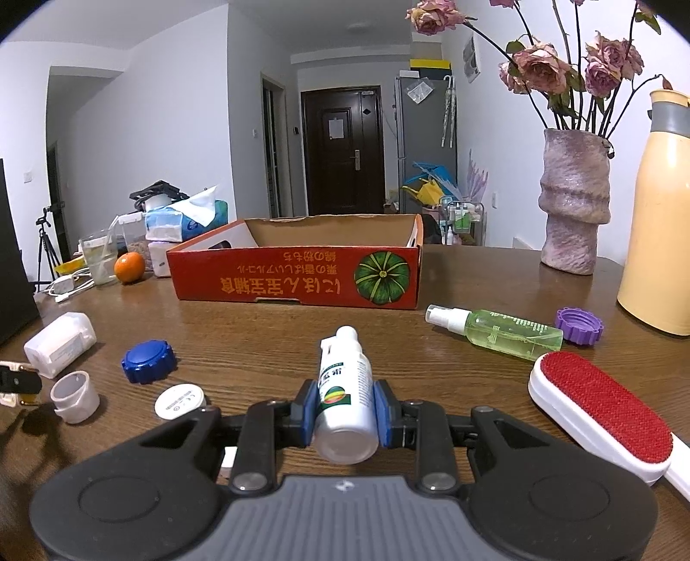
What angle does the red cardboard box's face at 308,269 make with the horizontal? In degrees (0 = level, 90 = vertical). 88 degrees
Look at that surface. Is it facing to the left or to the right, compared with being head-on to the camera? Left
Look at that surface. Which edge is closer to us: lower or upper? Upper
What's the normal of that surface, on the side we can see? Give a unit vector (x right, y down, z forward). [-0.20, 0.38, -0.90]
